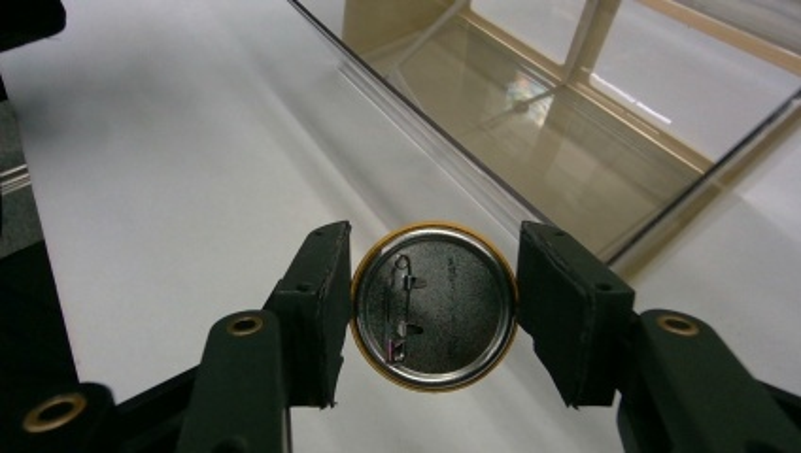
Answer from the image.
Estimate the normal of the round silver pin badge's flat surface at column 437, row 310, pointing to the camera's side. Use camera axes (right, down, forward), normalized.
(0.00, -0.05, -1.00)
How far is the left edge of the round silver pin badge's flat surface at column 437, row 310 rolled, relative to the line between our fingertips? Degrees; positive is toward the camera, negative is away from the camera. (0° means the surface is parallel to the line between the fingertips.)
0
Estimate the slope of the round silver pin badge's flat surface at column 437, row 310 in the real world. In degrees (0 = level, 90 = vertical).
33 degrees.
